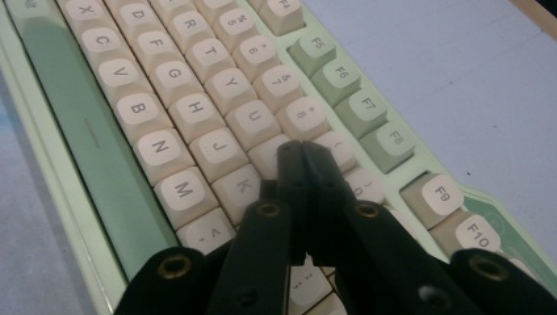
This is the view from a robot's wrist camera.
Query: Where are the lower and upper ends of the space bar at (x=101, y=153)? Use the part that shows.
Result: (x=153, y=265) and (x=38, y=18)
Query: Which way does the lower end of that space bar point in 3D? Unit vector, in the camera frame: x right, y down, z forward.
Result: (0.54, 0.80, -0.27)
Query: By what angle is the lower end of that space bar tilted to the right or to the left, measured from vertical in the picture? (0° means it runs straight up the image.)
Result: right by 25°
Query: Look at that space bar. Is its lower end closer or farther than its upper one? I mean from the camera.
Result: closer
